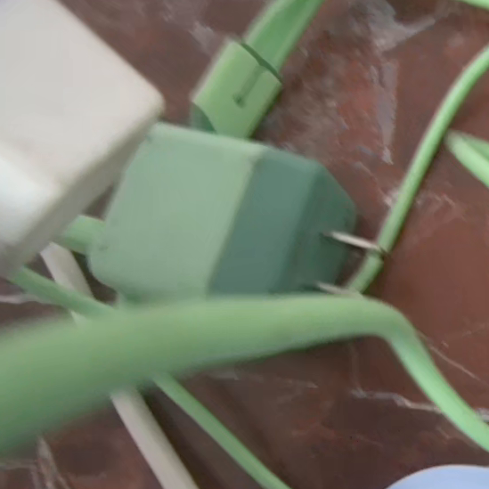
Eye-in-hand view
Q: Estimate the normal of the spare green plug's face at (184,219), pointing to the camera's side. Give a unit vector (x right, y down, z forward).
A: x=-0.56, y=-0.38, z=-0.74
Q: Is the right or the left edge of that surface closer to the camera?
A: Right
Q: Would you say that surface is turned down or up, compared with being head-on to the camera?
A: Up
